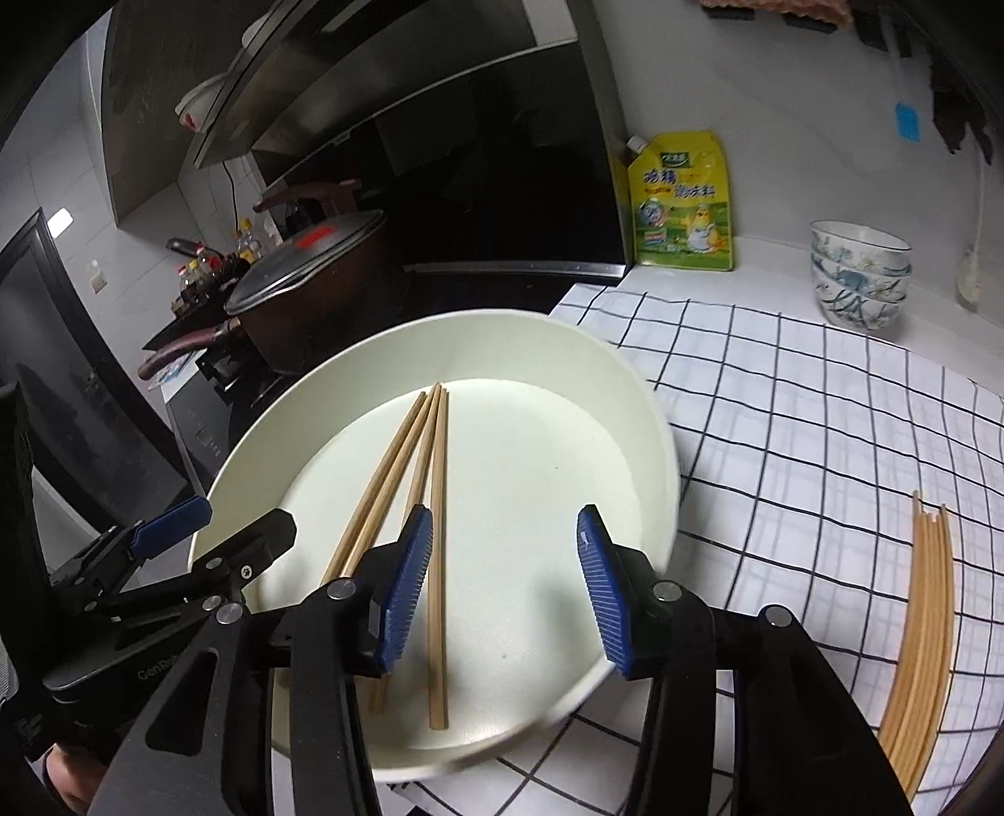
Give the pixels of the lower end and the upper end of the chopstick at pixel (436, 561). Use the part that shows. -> (439, 729) and (443, 389)
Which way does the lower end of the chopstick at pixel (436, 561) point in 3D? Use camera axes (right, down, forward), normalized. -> x=0.07, y=0.68, z=-0.73
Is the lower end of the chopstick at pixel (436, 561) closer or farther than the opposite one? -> Closer
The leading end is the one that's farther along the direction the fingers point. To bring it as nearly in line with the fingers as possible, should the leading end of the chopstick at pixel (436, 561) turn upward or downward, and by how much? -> Turn it 31° downward
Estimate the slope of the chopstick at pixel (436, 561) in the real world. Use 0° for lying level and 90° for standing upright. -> 2°
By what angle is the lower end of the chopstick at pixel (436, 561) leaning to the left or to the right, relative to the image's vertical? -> 1° to the left
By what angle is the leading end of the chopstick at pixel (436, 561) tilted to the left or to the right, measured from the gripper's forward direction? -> 5° to the left
